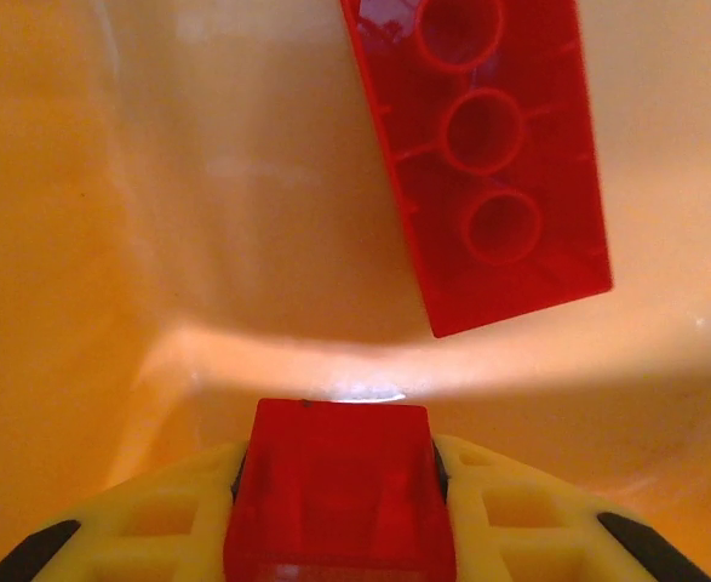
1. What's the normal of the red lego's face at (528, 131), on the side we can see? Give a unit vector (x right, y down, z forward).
[-0.01, 0.37, -0.93]
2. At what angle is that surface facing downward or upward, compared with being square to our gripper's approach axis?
up by 4 degrees
